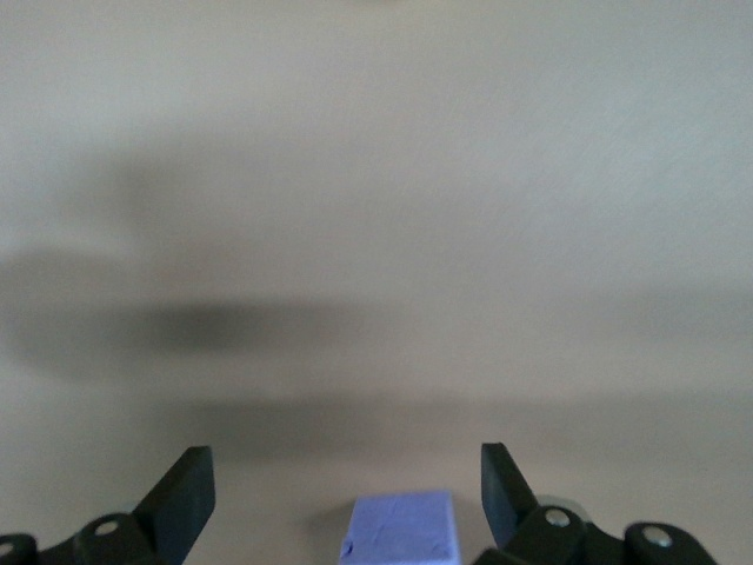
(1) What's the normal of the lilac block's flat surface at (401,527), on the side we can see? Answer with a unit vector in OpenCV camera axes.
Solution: x=-0.08, y=-1.00, z=-0.04
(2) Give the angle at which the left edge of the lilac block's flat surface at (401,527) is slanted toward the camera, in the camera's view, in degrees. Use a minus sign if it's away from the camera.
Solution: -8
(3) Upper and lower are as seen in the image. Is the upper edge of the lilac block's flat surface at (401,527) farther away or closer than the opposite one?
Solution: Farther away
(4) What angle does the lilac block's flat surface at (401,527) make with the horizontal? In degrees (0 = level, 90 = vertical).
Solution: 88 degrees
